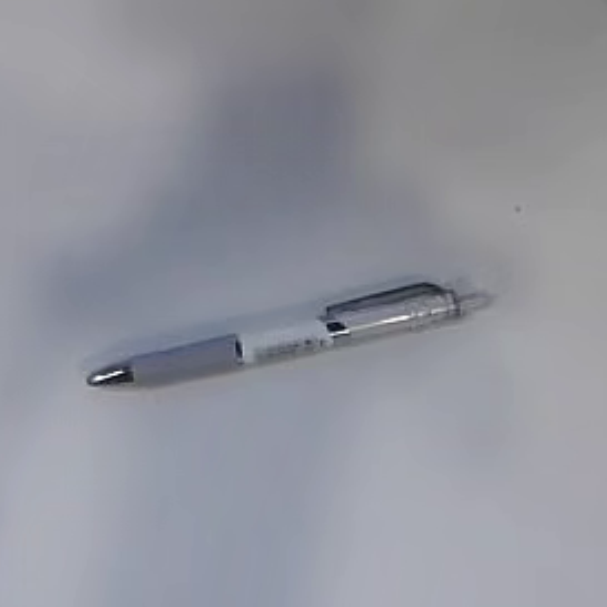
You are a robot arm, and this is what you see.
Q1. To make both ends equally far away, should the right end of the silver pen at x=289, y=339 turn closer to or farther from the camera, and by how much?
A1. Turn it 7 deg closer to the camera.

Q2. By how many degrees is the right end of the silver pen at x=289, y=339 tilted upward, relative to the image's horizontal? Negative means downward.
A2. 13

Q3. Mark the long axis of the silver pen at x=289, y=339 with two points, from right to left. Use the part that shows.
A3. x=488, y=292 and x=88, y=386

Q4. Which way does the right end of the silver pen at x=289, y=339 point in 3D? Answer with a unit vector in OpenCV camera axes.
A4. (0.97, -0.22, 0.13)

